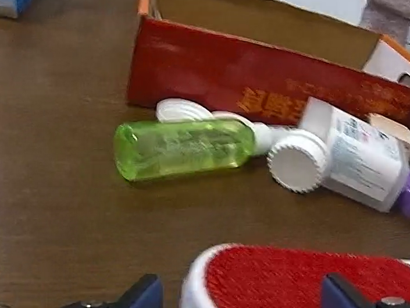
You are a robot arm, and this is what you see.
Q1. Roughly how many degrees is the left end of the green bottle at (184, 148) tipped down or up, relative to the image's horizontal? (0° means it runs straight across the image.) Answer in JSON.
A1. {"direction": "down", "degrees": 6}

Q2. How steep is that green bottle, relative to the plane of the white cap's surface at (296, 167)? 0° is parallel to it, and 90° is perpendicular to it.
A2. 57 deg

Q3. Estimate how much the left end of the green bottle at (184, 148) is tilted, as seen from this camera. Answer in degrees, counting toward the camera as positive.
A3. 33

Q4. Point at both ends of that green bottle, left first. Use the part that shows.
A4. (114, 156) and (255, 141)

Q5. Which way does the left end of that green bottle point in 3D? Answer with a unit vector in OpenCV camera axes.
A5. (-0.82, 0.10, -0.57)

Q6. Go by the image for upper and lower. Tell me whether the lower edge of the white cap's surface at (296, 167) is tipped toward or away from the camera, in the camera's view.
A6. away

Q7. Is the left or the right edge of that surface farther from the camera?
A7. left

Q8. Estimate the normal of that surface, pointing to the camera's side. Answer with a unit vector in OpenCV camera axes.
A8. (-0.45, 0.49, -0.75)

